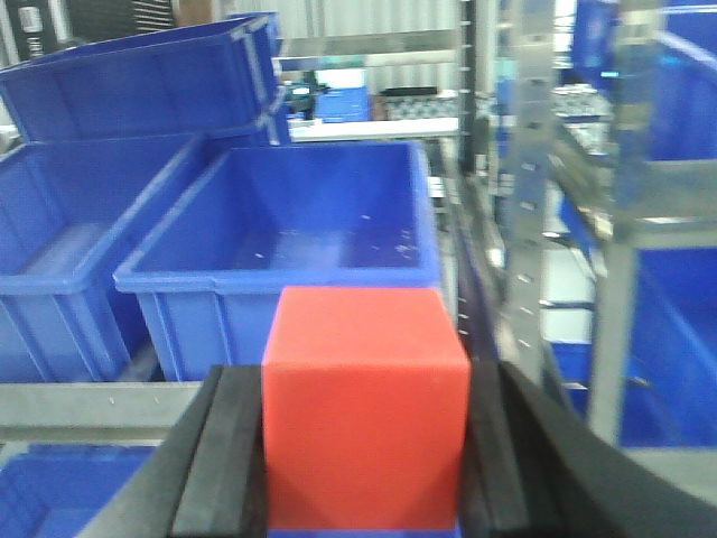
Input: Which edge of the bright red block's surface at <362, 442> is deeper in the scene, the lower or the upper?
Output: lower
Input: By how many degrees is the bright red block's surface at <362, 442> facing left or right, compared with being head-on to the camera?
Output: right by 5°
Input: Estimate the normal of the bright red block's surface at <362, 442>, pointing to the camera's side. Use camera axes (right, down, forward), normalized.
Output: (0.06, 0.47, -0.88)
